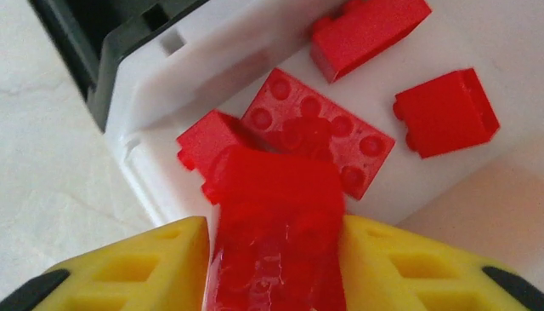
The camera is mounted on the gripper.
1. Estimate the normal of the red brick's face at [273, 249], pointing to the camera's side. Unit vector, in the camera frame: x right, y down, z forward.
x=0.02, y=0.25, z=-0.97
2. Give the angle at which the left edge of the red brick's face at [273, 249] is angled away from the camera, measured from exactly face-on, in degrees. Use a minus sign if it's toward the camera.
-1
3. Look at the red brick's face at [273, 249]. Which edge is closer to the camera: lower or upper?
Upper.
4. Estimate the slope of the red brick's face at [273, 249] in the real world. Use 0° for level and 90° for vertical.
13 degrees.
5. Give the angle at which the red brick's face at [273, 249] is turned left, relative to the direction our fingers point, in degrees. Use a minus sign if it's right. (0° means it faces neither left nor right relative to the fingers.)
-1
